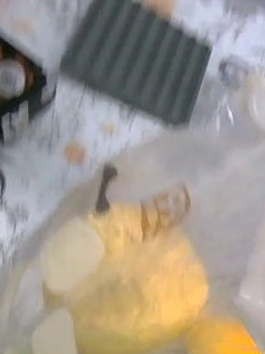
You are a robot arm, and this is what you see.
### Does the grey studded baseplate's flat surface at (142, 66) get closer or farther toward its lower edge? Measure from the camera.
Closer

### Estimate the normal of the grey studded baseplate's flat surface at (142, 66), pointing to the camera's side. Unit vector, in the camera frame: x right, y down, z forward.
(0.30, -0.49, -0.82)

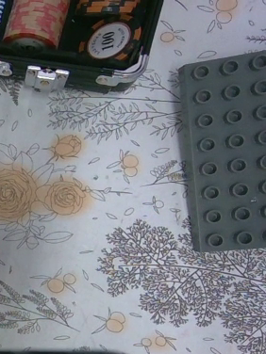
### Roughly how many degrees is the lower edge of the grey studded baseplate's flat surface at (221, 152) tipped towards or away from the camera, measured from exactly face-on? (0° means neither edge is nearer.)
6 degrees towards the camera

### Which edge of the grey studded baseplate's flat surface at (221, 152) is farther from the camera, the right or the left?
The right edge

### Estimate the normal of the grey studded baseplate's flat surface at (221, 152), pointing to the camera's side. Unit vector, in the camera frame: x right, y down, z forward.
(0.29, -0.06, -0.95)

